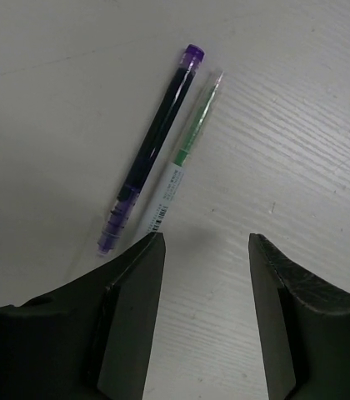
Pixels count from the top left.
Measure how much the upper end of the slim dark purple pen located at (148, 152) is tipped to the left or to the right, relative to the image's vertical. To the right by 25°.
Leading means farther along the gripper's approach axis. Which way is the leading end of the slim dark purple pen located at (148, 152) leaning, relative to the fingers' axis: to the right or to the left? To the right.
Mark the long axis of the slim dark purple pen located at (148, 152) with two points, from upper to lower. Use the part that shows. (198, 47) and (100, 254)
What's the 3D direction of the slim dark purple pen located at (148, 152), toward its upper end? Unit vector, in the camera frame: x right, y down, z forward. [0.43, -0.90, -0.07]
